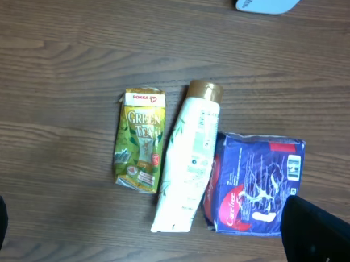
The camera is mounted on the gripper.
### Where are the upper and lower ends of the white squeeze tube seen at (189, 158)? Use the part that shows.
(206, 81) and (171, 238)

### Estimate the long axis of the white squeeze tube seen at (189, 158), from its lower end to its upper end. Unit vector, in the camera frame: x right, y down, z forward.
[0.22, -0.97, 0.05]

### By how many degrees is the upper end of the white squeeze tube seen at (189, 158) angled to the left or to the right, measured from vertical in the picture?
13° right.

